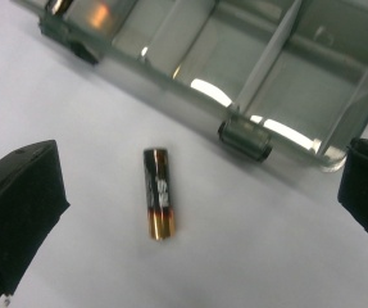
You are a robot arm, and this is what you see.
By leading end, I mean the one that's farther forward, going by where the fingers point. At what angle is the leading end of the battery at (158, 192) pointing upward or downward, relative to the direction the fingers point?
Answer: 67 degrees up
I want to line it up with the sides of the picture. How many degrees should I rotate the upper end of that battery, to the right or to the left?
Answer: Turn it 4 degrees right
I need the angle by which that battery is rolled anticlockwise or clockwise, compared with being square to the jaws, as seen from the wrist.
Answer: 6 degrees anticlockwise
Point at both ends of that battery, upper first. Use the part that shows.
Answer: (155, 148) and (162, 239)
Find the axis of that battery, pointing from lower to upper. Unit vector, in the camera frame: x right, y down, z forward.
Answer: [-0.09, -0.99, 0.09]
